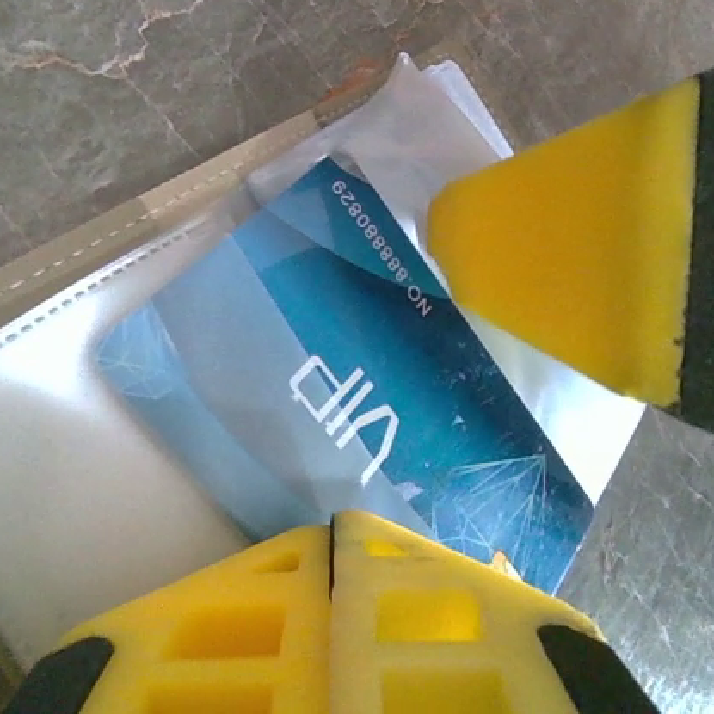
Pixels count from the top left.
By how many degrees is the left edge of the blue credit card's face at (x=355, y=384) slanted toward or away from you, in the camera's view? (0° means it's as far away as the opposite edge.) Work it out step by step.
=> Normal (right, down, forward): [0.52, -0.11, -0.85]
Result: toward me by 31 degrees
